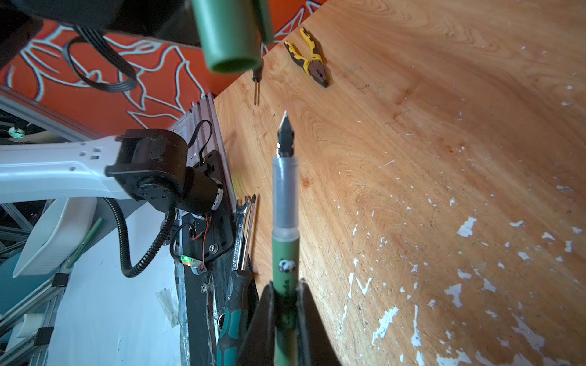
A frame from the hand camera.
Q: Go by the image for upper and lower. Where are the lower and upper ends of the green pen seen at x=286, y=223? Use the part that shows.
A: x=285, y=365 and x=286, y=110
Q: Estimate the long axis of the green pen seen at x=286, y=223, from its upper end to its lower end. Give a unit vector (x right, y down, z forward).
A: (-0.01, 0.99, 0.15)
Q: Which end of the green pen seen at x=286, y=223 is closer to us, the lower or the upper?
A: Upper
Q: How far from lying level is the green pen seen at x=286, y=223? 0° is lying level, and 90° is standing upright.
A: 31 degrees
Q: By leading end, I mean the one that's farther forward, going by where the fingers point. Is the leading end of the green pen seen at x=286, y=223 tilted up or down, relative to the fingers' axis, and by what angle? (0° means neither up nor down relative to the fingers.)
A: Up by 70 degrees
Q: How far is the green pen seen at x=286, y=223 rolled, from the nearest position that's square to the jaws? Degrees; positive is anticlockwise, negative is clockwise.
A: 0
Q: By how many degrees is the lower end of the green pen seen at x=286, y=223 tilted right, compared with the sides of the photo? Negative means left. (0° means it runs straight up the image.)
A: 0
